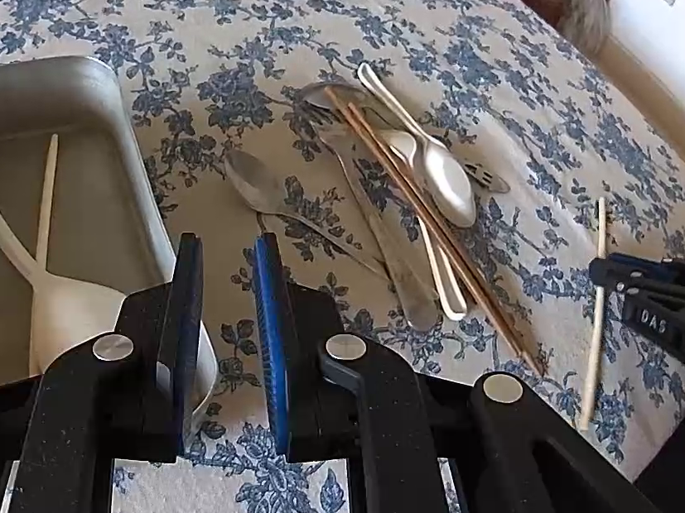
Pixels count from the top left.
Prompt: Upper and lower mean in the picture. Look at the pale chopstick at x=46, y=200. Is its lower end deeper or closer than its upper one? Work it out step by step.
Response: Ends: lower x=40, y=267; upper x=55, y=134
Axis, upper to lower (right, down, forward): x=0.25, y=0.86, z=-0.44
Result: Closer.

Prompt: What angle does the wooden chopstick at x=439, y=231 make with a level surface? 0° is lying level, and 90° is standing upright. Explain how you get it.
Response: Ends: upper x=330, y=87; lower x=538, y=379
Axis, lower to upper (right, down, forward): x=-0.52, y=-0.82, z=0.24
Up: x=0.28, y=-0.53, z=-0.80
Result: 6 deg.

